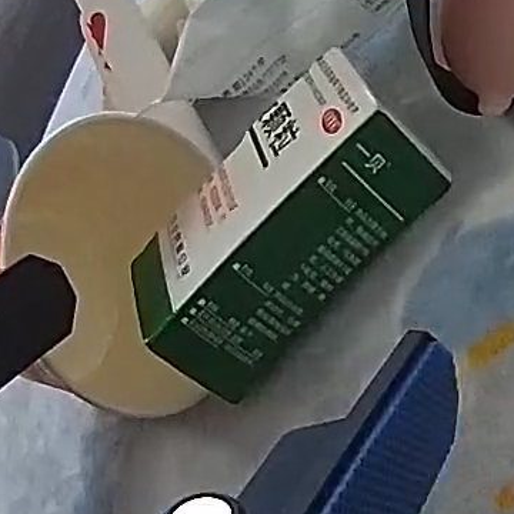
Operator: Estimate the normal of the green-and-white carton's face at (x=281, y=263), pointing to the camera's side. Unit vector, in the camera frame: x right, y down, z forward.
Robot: (0.21, 0.55, -0.80)
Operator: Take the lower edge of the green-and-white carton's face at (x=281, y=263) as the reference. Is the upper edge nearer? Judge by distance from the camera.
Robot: yes
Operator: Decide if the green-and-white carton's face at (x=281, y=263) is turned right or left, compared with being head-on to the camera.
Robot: right
